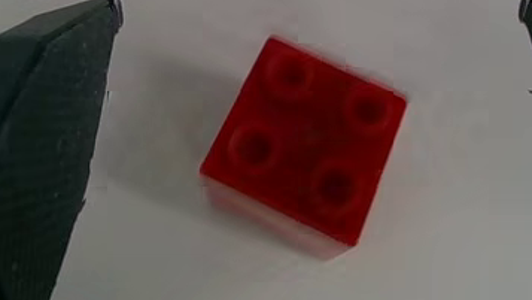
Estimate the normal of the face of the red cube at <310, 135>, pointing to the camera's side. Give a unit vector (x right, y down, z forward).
[-0.07, -0.17, -0.98]

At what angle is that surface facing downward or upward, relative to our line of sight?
up by 11°

